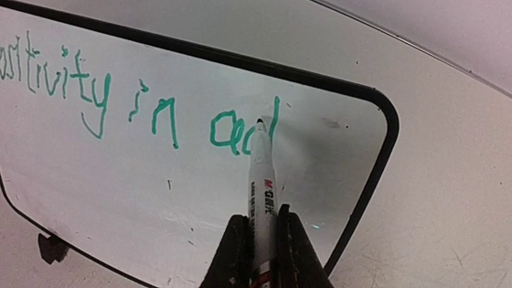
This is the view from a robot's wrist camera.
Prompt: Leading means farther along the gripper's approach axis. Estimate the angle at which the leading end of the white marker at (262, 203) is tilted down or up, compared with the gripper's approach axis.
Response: 6° down

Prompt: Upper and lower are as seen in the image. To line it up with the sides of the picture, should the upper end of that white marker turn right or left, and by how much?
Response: 0°

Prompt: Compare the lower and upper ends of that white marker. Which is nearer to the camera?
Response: the lower end

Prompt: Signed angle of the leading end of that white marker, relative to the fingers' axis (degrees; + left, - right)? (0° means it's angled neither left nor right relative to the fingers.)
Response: 0

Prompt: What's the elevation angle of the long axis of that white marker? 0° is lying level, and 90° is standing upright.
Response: 26°

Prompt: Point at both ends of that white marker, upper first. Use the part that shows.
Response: (262, 119) and (263, 287)

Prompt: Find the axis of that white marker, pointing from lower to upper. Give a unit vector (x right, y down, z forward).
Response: (0.02, -0.56, 0.83)

